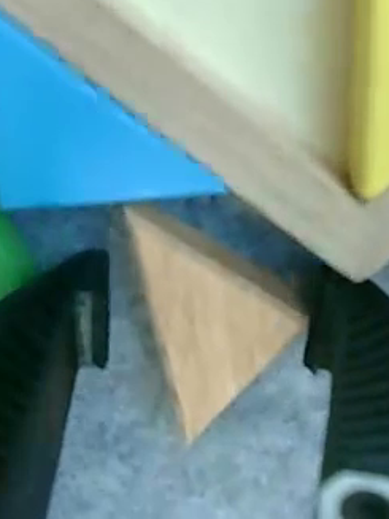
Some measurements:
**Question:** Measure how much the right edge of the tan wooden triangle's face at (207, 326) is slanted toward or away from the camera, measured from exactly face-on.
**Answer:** 5° away from the camera

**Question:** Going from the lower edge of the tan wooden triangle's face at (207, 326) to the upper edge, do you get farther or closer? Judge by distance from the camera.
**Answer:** closer

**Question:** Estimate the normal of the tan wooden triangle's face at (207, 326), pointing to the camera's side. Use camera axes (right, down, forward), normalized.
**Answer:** [0.06, 0.49, -0.87]

